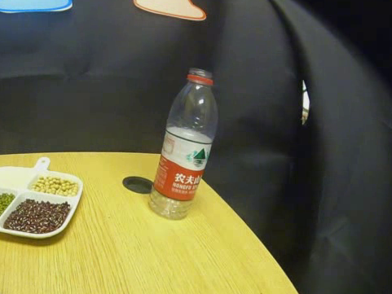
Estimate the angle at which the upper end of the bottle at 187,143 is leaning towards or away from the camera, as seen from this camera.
3 degrees towards the camera.
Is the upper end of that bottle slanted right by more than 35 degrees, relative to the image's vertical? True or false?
False.
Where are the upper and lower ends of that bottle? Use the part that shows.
200,69 and 164,216
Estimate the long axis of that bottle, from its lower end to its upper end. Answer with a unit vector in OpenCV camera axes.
(0.28, -0.96, -0.05)
